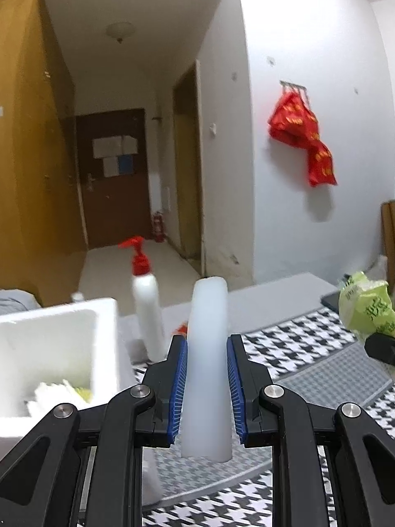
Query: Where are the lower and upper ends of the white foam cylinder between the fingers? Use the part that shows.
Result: x=205, y=462 and x=208, y=277
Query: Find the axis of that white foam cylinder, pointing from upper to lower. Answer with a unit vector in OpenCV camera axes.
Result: (-0.04, 0.68, -0.73)
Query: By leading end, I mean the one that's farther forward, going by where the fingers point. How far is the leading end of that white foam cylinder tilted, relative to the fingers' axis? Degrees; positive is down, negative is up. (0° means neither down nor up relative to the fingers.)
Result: -30
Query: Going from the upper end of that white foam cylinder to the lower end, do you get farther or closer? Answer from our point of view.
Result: closer
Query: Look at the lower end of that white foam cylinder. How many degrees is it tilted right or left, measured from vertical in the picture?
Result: 1° left
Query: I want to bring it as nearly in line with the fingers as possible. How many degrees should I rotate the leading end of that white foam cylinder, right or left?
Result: turn it 1° left
